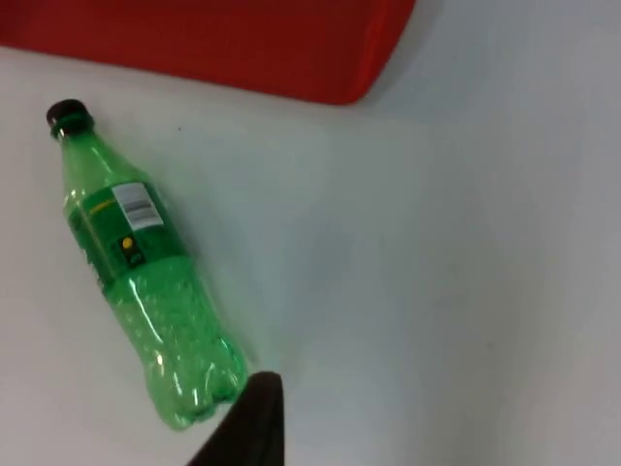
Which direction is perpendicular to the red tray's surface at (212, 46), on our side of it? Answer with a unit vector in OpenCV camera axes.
(-0.07, -0.29, -0.95)
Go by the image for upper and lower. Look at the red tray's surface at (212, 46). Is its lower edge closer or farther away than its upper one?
Closer.
